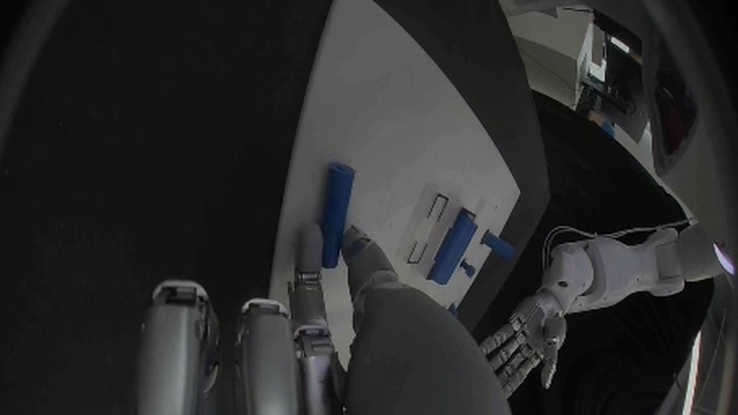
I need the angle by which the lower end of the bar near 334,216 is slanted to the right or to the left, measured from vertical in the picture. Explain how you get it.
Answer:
Ends: lower 328,268; upper 341,163
Result: left by 7 deg
